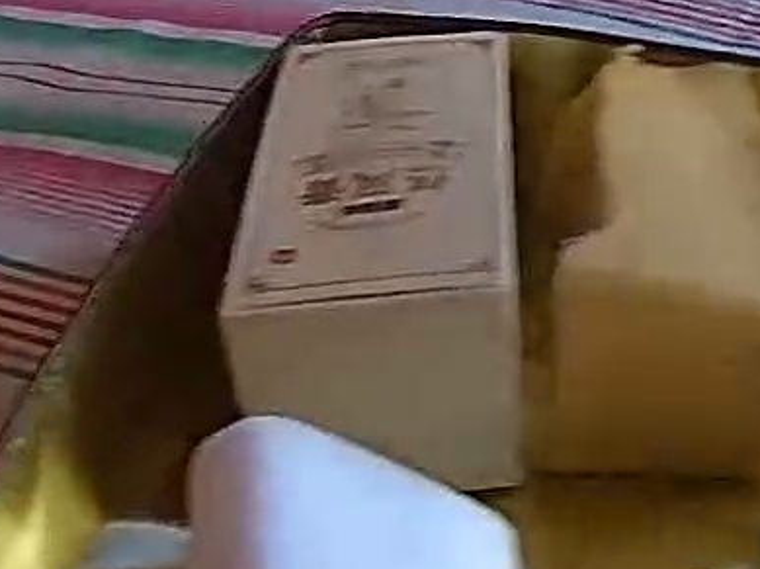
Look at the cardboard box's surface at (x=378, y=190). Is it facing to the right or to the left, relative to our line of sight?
Left.

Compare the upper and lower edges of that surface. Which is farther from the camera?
Upper.

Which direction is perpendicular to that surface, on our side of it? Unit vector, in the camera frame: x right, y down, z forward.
(-0.11, -0.78, -0.62)

